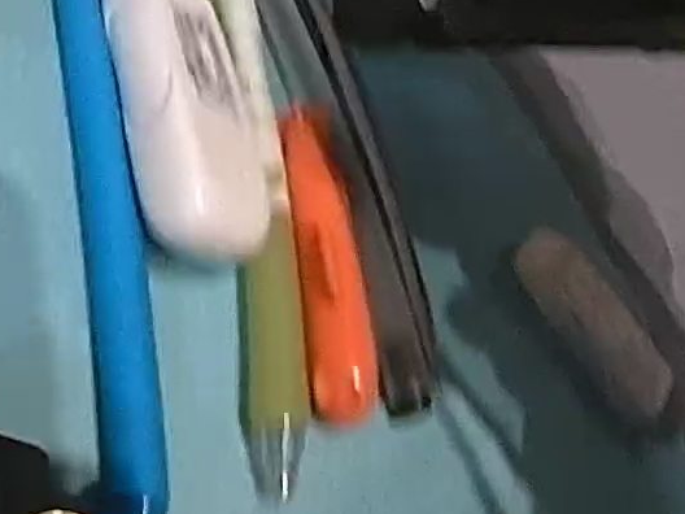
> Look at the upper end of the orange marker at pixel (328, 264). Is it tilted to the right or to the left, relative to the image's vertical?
left
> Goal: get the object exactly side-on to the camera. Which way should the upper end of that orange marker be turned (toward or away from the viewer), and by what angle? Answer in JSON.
{"turn": "toward", "degrees": 26}
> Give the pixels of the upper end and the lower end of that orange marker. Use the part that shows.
(295, 104) and (350, 425)
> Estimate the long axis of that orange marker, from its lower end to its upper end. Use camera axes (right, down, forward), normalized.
x=-0.18, y=-0.89, z=0.43
